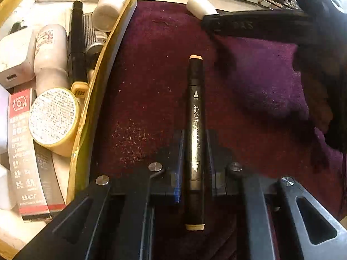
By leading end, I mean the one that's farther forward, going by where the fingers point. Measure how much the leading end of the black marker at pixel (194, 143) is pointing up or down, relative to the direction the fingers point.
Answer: Up by 40°.
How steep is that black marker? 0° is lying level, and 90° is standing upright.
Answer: 2°.
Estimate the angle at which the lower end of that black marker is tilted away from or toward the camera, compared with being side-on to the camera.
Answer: Toward the camera by 22°.
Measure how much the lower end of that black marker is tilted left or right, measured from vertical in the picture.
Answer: Left by 1°.
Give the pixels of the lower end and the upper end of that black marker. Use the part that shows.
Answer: (193, 230) and (195, 55)
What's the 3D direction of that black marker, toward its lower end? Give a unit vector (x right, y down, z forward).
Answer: [-0.07, 0.93, -0.35]
